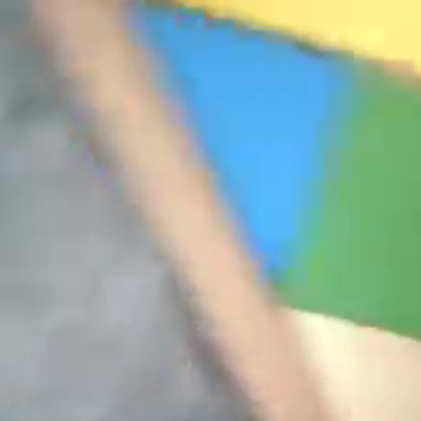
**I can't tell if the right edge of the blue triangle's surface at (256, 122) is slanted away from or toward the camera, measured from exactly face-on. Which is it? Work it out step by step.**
Normal (right, down, forward): [0.19, 0.13, -0.97]
Result: away from the camera

